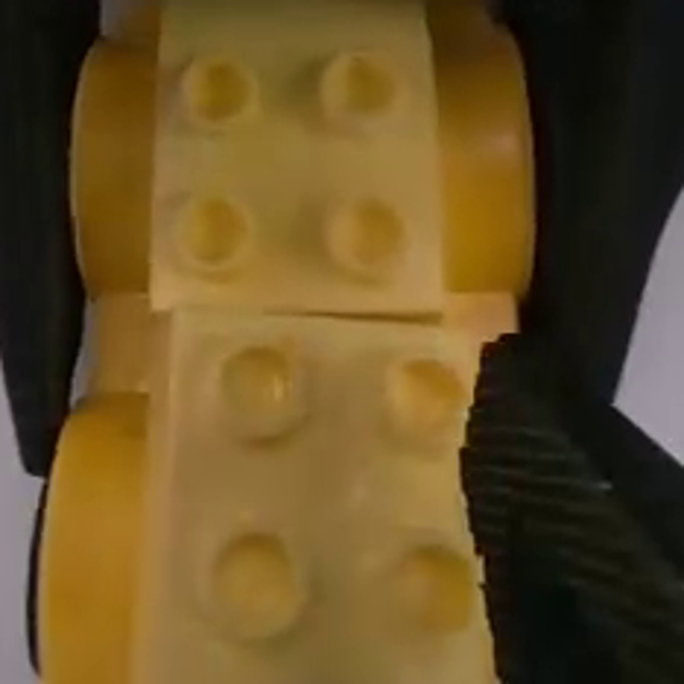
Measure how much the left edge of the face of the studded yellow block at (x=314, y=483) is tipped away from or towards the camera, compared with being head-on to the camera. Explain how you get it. Normal (right, down, forward): x=-0.01, y=-0.10, z=-1.00
Result: 2° away from the camera
